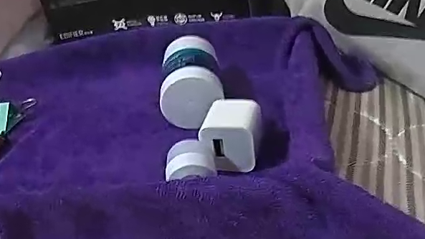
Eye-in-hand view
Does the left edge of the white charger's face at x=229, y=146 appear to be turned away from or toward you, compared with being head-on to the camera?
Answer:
away
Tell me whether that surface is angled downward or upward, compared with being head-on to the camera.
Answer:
down
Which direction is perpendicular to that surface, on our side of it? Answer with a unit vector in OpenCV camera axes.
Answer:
[-0.26, 0.43, -0.87]
